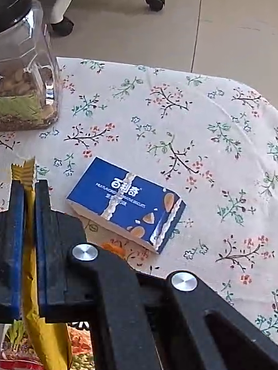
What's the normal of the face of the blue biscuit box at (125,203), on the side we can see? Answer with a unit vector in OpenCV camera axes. (-0.01, -0.47, -0.88)
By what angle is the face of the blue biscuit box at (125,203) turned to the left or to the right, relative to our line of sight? 3 degrees to the left
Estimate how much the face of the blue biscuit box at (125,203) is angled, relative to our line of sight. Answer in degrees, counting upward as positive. 25
